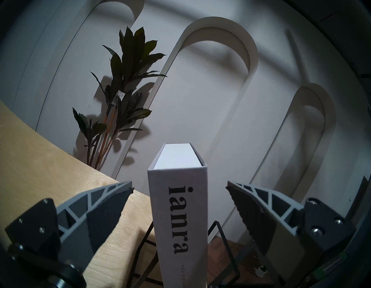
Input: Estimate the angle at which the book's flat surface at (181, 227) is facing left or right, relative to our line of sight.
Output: Right by 2 degrees.
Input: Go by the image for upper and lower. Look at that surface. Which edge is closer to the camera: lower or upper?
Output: The upper edge.
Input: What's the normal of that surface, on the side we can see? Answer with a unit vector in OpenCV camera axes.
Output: x=0.05, y=0.15, z=-0.99
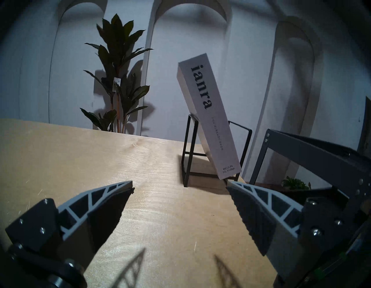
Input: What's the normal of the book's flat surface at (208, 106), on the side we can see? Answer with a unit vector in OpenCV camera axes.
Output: x=0.05, y=0.30, z=-0.95
